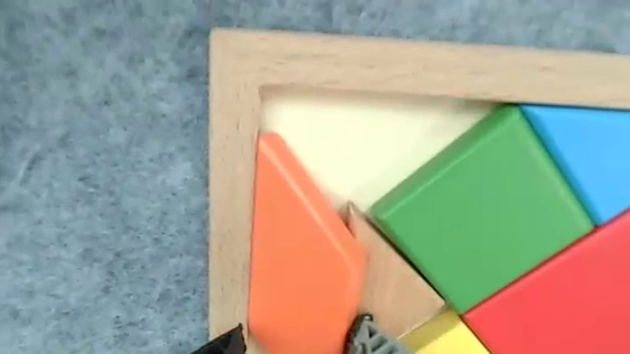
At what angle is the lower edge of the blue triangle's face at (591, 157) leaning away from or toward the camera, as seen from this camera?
away from the camera by 17 degrees
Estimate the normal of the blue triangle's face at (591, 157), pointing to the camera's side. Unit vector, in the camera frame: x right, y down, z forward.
x=0.06, y=0.26, z=-0.96
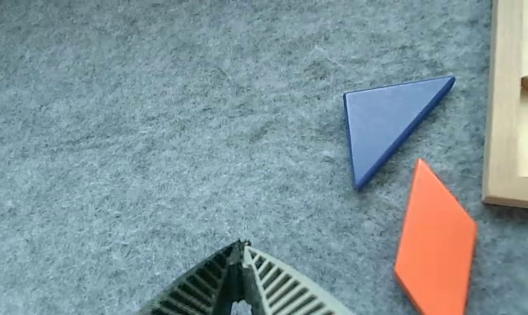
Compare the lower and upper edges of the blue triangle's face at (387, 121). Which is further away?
the upper edge
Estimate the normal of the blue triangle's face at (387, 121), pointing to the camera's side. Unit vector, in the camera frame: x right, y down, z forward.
x=-0.23, y=-0.37, z=-0.90
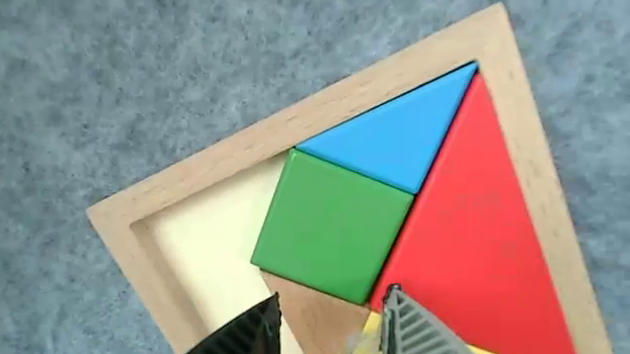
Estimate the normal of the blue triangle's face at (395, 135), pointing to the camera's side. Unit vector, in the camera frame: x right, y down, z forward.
x=-0.09, y=0.13, z=-0.99
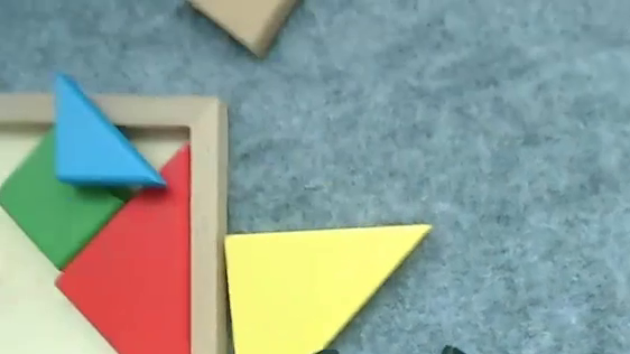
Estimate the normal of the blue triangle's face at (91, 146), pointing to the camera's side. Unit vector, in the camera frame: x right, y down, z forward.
x=-0.17, y=-0.20, z=-0.97
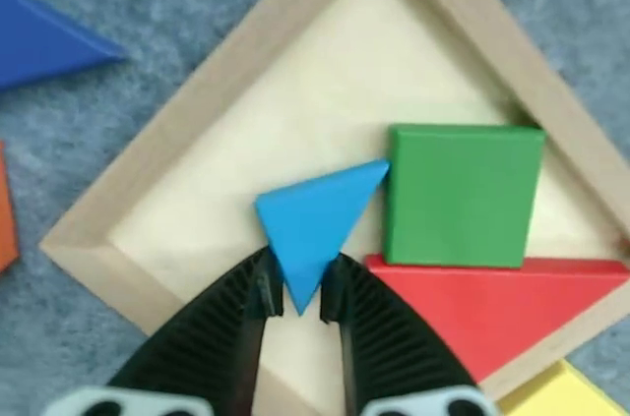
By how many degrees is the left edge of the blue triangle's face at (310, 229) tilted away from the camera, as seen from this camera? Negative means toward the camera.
-1
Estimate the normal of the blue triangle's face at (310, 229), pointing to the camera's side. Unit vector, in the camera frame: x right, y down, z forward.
x=0.02, y=0.41, z=-0.91
